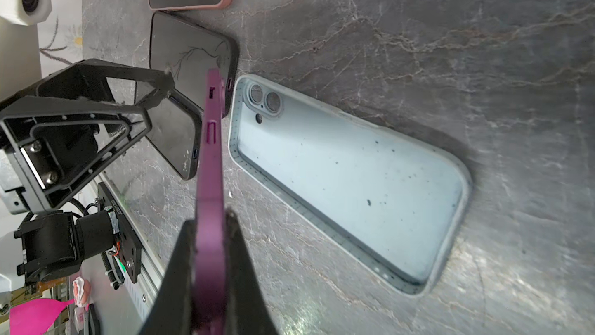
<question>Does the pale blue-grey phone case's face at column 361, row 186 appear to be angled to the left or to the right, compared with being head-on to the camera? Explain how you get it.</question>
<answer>Normal (right, down, forward): [-0.59, 0.25, -0.77]
Result: left</answer>
